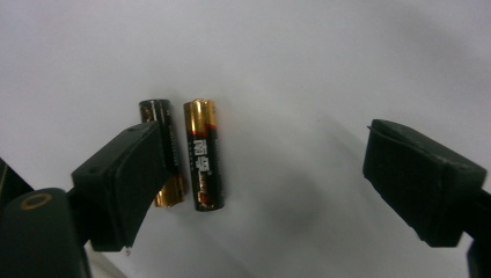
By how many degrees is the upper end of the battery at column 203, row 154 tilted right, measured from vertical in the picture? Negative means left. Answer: -6
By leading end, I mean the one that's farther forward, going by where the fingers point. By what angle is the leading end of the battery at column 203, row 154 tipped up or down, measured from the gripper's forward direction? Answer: Up by 75°.
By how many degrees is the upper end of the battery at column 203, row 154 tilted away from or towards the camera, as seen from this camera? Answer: Towards the camera by 6°.
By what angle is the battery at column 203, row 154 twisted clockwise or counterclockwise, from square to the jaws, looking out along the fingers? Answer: Counterclockwise by 6°.
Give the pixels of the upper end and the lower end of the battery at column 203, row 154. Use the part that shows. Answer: column 198, row 99 and column 209, row 210
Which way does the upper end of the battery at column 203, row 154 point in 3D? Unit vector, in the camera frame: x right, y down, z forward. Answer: x=-0.09, y=-0.99, z=-0.05
